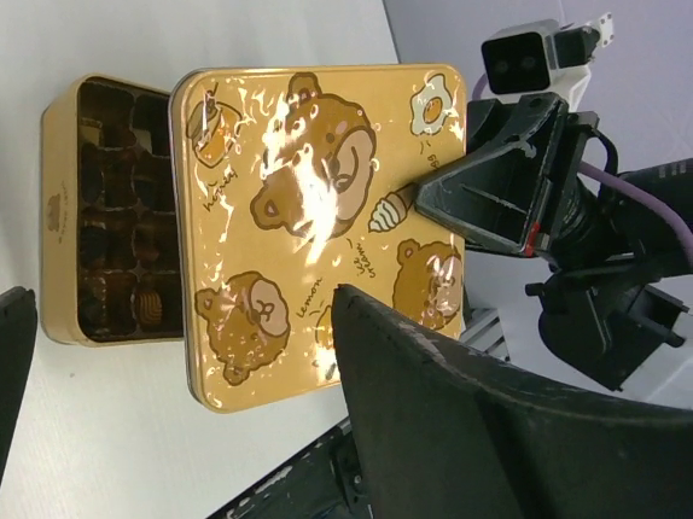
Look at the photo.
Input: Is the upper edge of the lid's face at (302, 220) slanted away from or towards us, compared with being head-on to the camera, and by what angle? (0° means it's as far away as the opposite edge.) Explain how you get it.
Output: Normal (right, down, forward): x=0.60, y=0.14, z=-0.79
Result: 5 degrees towards us
